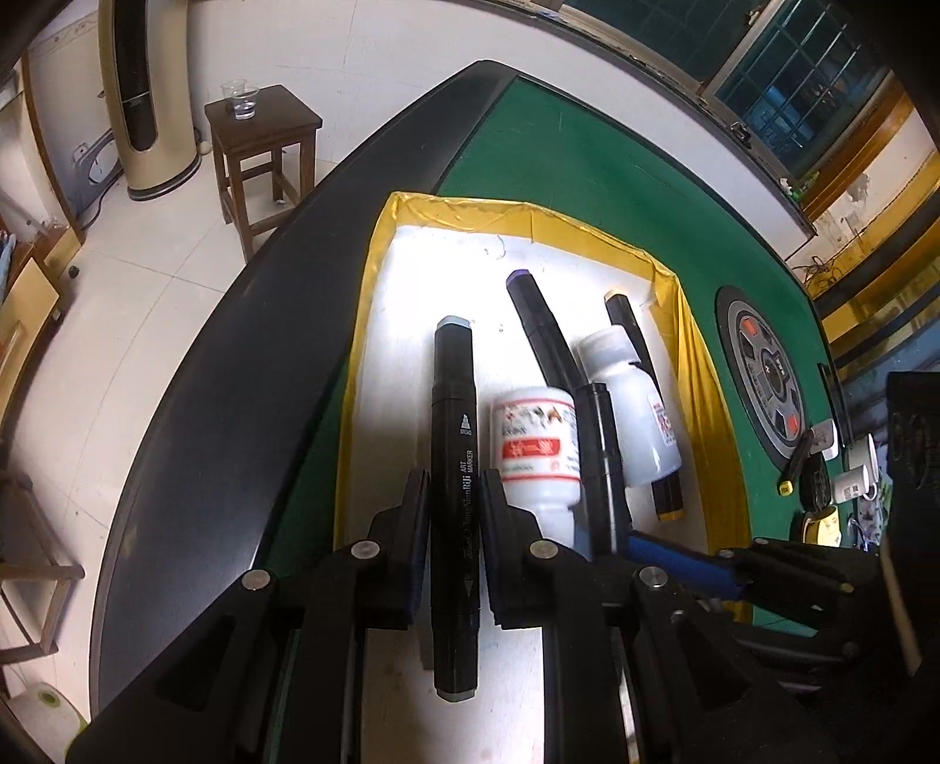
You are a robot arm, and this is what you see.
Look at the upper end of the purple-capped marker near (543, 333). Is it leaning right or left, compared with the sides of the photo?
Left

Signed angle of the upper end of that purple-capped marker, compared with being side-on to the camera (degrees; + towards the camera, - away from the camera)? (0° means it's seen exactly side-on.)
-24

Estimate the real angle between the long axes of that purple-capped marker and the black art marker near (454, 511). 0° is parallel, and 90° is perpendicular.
17 degrees

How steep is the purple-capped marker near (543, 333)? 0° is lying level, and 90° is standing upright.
3 degrees

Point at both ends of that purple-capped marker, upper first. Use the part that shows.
(513, 271) and (571, 395)

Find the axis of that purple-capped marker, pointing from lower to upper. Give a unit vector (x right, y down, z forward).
[-0.31, -0.88, 0.35]

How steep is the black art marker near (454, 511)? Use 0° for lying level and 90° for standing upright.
2 degrees

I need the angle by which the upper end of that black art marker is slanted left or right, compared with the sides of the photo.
0 degrees

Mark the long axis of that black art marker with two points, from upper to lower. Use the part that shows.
(453, 317) and (454, 702)

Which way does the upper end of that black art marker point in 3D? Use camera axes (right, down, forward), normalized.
[-0.02, -0.90, 0.44]

